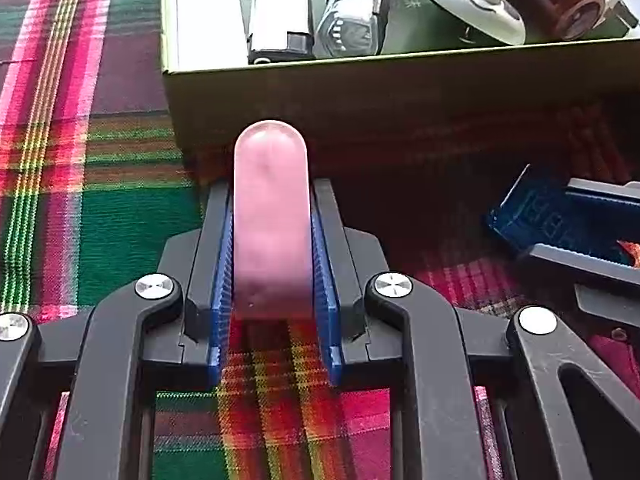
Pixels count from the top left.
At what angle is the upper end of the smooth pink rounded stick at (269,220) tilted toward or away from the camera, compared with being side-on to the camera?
away from the camera by 14°

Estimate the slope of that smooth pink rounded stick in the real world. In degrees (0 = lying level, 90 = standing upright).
9°

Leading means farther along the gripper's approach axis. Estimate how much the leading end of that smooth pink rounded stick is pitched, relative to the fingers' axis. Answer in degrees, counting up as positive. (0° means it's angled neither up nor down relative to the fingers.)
43

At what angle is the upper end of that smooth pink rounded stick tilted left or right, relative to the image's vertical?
right by 2°

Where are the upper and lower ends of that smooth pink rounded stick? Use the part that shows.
(272,120) and (266,319)

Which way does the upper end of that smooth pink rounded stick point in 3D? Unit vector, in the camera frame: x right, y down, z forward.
[-0.01, -0.98, 0.19]

